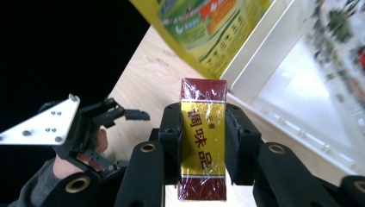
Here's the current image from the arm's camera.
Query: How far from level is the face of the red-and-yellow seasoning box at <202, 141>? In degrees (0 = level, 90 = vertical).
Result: 40 degrees
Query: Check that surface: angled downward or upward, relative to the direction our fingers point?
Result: up
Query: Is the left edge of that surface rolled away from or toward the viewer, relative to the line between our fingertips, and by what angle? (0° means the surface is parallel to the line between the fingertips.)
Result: 1 degree away
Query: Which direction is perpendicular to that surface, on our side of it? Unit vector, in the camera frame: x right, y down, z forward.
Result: [-0.01, -0.11, -0.99]
